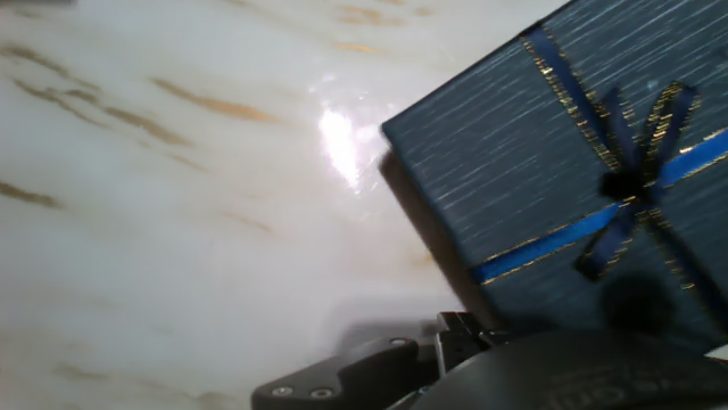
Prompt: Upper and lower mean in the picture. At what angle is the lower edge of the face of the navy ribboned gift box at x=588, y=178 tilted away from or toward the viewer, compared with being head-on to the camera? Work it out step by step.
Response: Normal (right, down, forward): [-0.20, 0.07, -0.98]
Result: 1° away.

